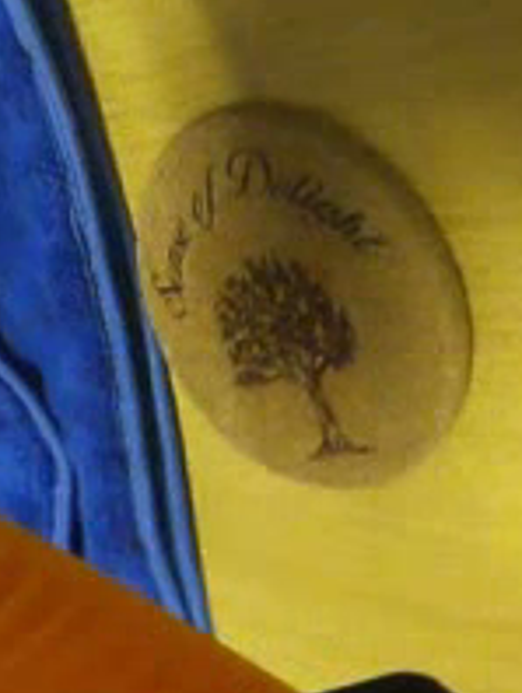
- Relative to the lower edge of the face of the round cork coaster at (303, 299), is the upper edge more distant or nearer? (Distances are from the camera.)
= nearer
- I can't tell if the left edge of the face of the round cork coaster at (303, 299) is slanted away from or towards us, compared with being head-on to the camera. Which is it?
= away
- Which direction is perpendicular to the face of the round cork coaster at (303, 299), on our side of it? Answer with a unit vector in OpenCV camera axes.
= [-0.70, 0.41, -0.59]
